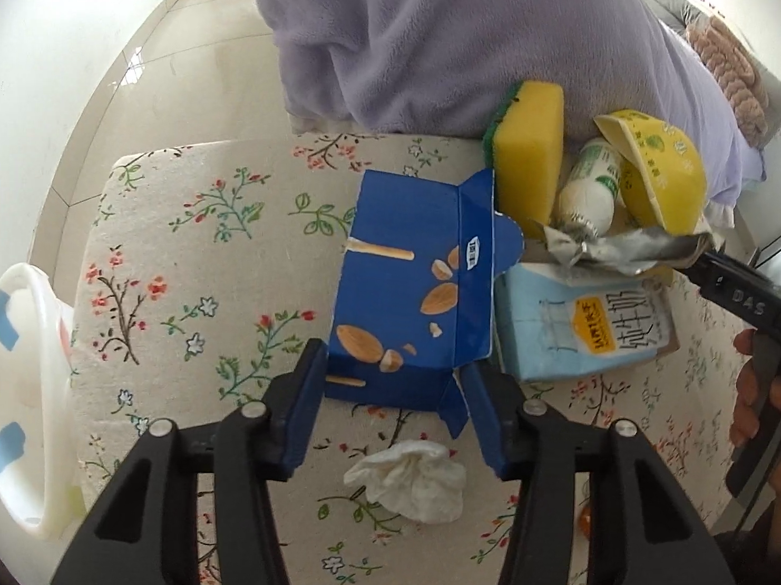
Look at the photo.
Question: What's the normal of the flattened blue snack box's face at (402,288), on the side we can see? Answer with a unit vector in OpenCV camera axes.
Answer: (0.09, -0.34, -0.93)

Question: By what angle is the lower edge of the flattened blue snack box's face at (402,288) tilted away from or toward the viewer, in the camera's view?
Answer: toward the viewer by 21 deg

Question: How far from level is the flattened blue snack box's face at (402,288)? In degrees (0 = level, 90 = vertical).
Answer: 6 deg

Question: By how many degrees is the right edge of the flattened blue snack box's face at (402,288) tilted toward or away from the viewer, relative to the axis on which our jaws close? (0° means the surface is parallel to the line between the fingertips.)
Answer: away from the viewer by 5 deg

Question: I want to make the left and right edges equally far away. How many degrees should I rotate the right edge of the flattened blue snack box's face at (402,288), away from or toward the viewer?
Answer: turn it toward the viewer by 8 deg

